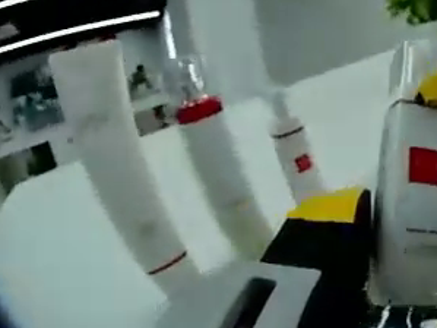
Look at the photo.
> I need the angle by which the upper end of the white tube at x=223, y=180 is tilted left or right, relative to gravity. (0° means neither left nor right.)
1 degree left
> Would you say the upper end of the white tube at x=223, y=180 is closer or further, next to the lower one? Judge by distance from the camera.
closer
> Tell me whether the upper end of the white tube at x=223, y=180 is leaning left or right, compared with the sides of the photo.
left
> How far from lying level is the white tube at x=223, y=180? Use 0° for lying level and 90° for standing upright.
86 degrees
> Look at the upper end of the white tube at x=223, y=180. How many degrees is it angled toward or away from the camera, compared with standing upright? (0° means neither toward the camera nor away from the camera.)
4 degrees away
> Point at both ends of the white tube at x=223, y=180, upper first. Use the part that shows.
x=193, y=100 and x=263, y=256
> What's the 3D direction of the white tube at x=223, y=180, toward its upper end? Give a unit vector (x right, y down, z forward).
(-0.35, -0.91, -0.23)
